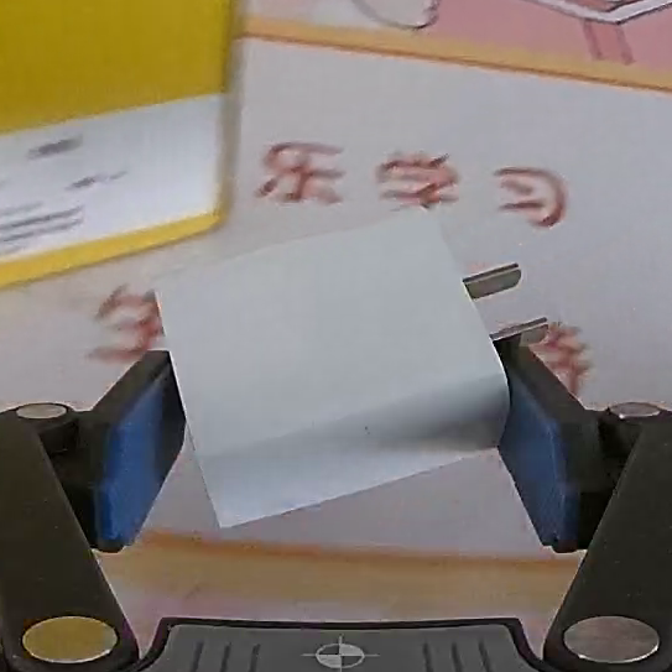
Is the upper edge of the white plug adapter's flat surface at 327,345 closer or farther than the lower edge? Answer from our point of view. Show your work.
Normal (right, down, forward): (-0.05, -0.51, -0.86)
Result: Farther
